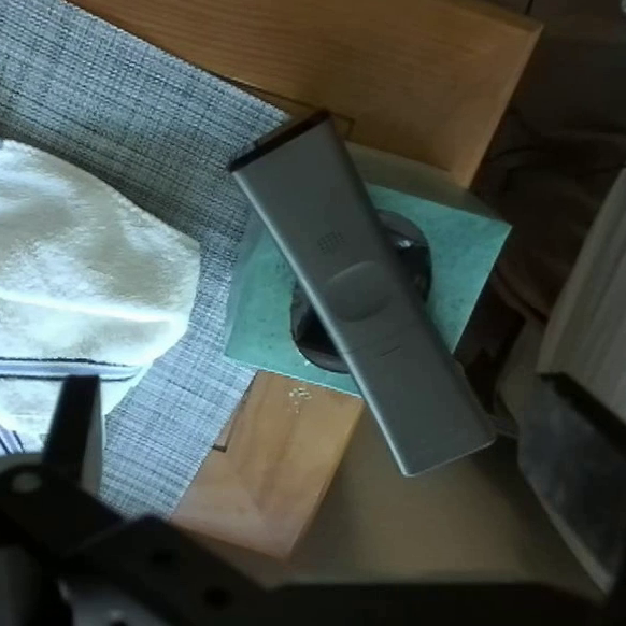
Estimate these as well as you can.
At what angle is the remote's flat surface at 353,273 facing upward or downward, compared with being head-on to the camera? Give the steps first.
Normal (right, down, forward): [0.13, 0.39, -0.91]
Result: Down by 21°
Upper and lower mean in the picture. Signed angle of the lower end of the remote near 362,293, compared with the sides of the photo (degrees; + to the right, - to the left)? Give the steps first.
Ends: lower 455,461; upper 272,133
Result: 29
